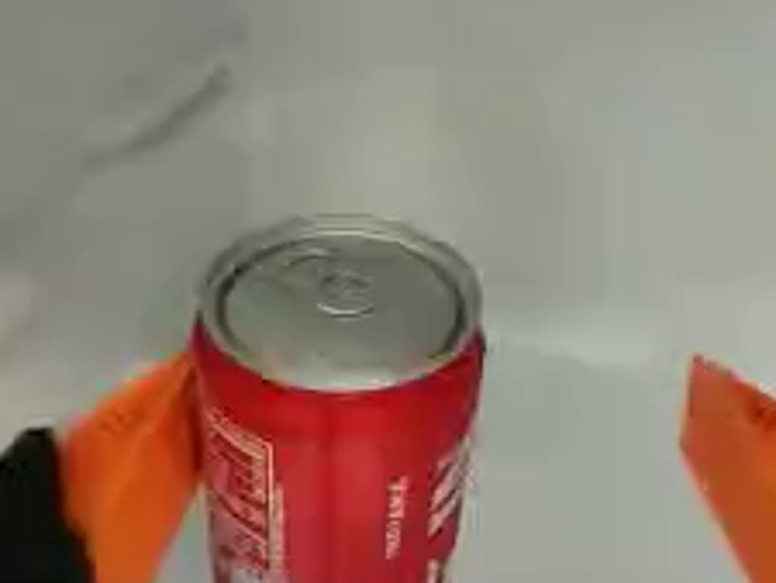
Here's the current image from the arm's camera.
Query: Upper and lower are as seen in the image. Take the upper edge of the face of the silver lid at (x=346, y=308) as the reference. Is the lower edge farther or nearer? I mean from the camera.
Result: nearer
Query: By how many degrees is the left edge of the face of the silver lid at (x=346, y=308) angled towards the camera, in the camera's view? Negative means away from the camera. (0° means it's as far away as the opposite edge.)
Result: 1
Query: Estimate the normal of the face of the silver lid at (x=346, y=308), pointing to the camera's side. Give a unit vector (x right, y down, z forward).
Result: [0.05, -0.69, -0.72]
